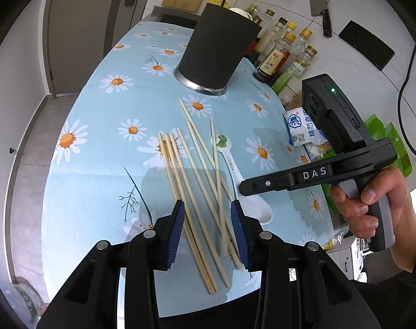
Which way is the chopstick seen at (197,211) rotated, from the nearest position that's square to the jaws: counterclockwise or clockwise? counterclockwise
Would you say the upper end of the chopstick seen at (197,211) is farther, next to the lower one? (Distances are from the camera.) yes
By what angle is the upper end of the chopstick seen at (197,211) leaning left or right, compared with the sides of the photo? 21 deg left
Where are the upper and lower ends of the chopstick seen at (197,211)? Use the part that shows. (170,133) and (229,287)
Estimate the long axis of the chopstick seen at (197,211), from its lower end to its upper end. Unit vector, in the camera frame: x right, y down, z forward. [-0.36, -0.86, 0.35]
